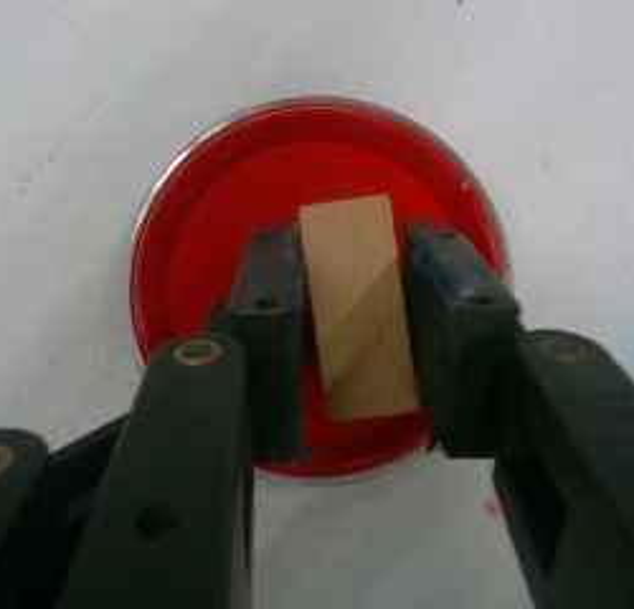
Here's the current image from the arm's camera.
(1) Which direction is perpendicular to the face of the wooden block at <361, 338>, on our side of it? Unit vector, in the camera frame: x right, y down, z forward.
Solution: (0.04, 0.15, -0.99)
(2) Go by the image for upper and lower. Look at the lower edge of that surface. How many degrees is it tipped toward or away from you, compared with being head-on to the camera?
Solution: 12° away.
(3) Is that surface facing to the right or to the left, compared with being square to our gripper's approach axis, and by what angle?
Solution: 3° right.
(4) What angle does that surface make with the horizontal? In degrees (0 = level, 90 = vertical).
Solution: 11°.
